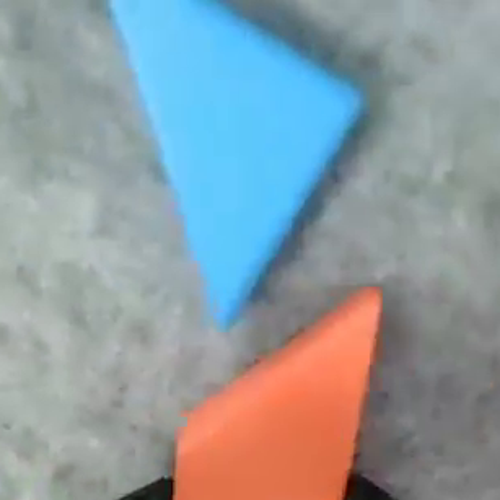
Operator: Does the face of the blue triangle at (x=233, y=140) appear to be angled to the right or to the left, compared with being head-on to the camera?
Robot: Left.
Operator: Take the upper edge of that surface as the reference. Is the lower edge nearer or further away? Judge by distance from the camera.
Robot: Further away.
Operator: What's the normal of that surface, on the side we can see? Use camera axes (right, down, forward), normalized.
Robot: (-0.12, 0.31, -0.94)
